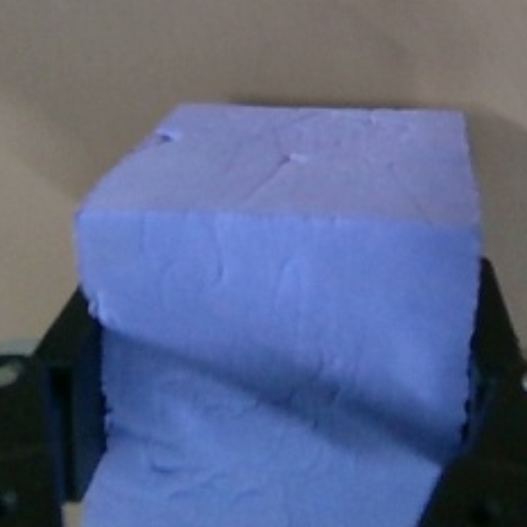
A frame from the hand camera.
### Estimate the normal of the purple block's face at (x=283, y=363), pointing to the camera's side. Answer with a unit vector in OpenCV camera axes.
x=-0.16, y=0.41, z=-0.90

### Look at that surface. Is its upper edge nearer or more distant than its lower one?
nearer

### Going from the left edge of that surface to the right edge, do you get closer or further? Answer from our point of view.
closer

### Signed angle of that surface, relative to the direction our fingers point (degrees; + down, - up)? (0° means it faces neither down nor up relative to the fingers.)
2

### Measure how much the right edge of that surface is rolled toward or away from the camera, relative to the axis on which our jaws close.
4° toward

